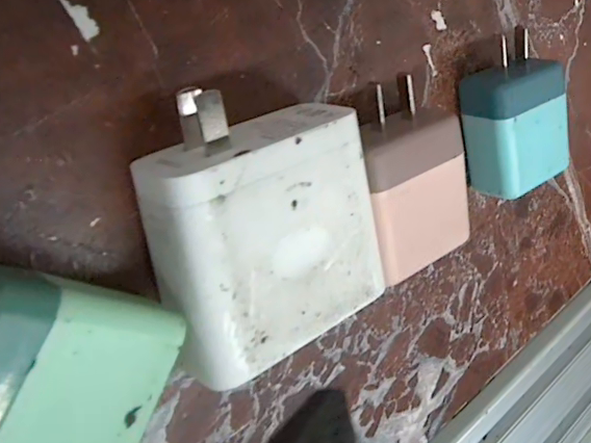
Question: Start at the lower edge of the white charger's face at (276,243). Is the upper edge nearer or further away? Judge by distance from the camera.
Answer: nearer

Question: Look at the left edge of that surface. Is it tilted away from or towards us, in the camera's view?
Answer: towards

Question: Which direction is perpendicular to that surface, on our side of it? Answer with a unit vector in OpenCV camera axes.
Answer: [0.52, 0.19, -0.83]

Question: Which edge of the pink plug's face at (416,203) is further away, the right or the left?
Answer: the right edge

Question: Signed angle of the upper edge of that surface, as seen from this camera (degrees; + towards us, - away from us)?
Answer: 15

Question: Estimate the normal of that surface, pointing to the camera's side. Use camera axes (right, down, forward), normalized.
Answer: [0.54, 0.22, -0.81]

